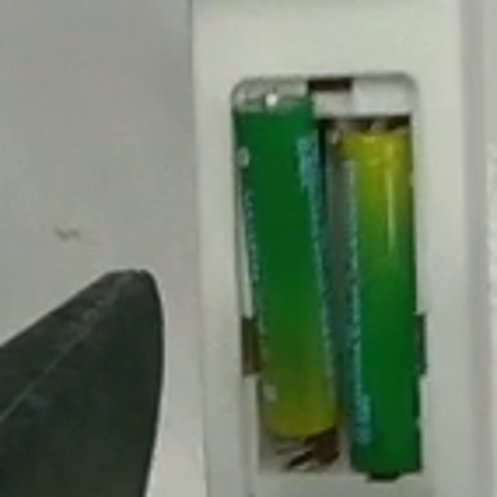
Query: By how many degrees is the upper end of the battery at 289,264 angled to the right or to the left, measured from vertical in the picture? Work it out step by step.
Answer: Ends: upper 274,88; lower 304,443
Result: 5 deg left.
